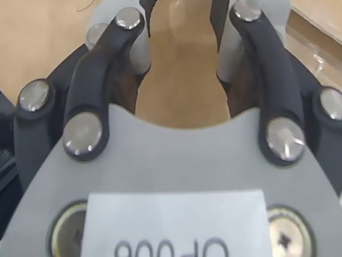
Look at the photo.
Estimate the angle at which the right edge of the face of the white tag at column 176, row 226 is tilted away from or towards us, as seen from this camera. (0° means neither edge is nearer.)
2° towards
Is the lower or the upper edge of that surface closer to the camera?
Lower
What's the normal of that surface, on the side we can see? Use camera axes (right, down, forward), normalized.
[-0.05, -0.39, -0.92]
